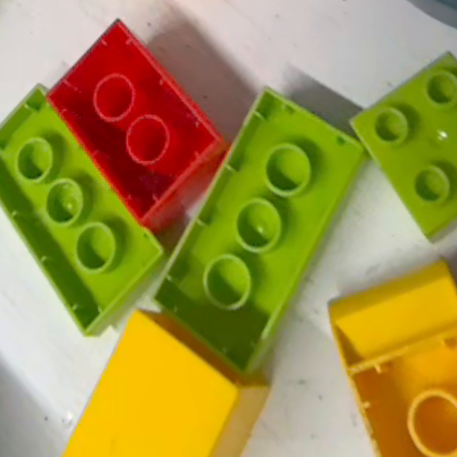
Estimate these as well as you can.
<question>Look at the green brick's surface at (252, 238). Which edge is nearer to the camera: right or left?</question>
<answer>the right edge</answer>
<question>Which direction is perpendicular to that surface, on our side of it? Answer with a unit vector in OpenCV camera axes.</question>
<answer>x=-0.28, y=-0.15, z=-0.95</answer>
